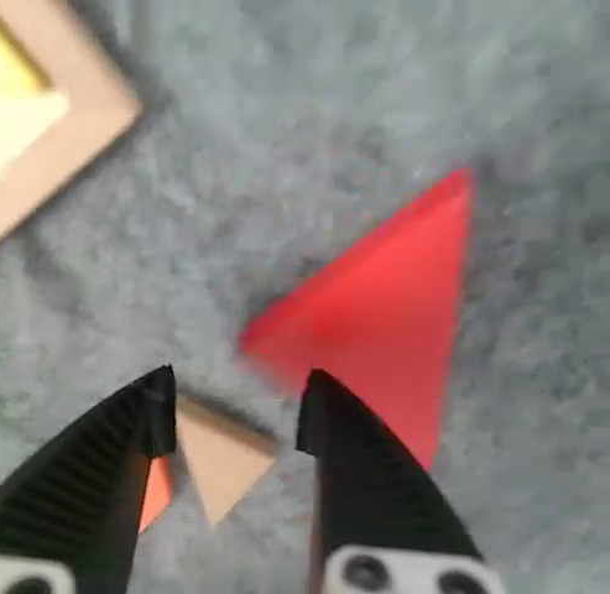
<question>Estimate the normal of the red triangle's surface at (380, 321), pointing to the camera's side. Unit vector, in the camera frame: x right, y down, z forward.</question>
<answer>x=0.14, y=0.51, z=-0.85</answer>
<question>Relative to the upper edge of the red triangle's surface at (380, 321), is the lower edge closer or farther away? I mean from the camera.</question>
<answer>Farther away</answer>
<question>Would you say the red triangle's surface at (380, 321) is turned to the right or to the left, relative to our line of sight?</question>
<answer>To the right</answer>
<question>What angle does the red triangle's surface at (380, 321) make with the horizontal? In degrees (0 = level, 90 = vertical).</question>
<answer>5°</answer>
